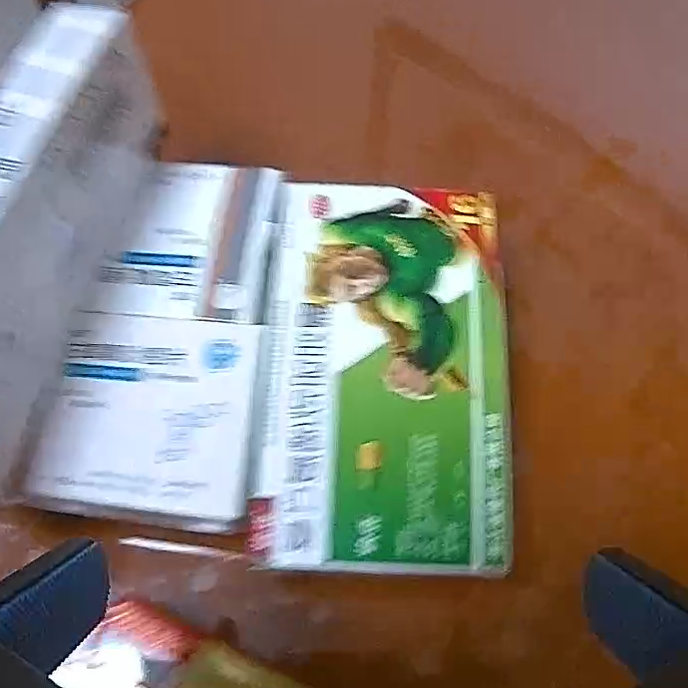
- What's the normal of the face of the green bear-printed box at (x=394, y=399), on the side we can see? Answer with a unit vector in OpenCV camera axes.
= (0.00, -0.41, -0.91)
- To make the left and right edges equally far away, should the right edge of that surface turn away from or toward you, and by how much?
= Turn it 4° toward me
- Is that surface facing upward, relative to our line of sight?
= Yep
